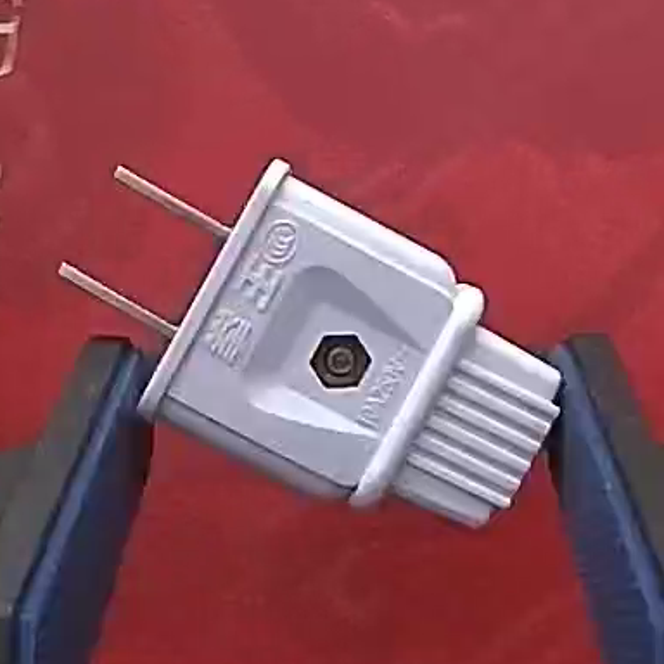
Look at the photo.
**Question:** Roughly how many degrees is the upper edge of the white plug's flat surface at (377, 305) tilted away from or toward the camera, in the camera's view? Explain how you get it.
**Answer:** Normal (right, down, forward): [0.06, 0.06, -1.00]
Result: 2 degrees toward

